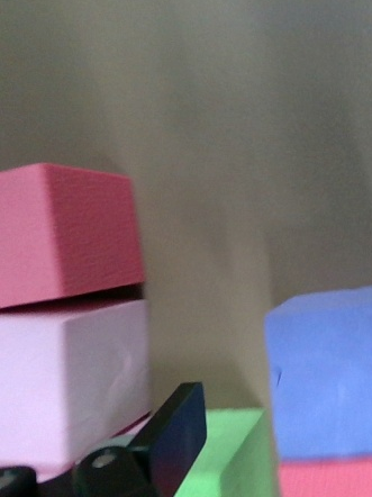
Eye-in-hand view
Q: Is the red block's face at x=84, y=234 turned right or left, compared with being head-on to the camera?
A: right
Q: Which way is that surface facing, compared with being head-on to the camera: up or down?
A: up
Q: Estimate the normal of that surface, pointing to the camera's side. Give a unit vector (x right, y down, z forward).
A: [0.86, -0.16, -0.48]
